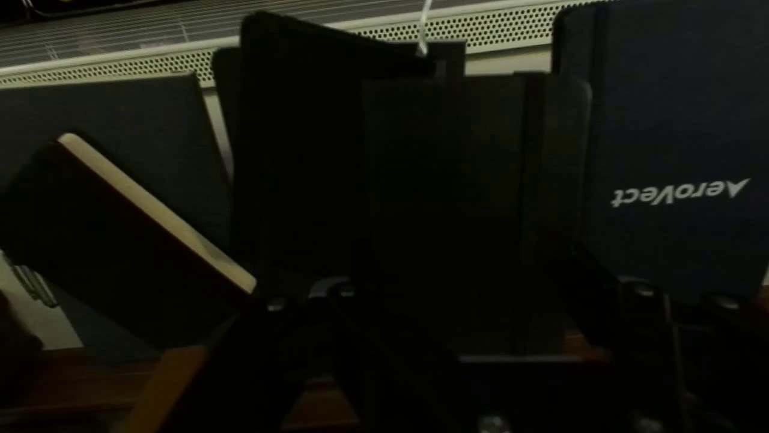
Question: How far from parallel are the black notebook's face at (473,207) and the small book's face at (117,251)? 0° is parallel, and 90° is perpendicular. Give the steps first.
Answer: Normal (right, down, forward): x=-0.06, y=0.38, z=-0.92
Other normal: x=0.02, y=0.51, z=-0.86
Result: 9°

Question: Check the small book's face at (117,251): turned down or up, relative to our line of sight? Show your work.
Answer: Normal (right, down, forward): x=0.02, y=0.51, z=-0.86
Result: Down

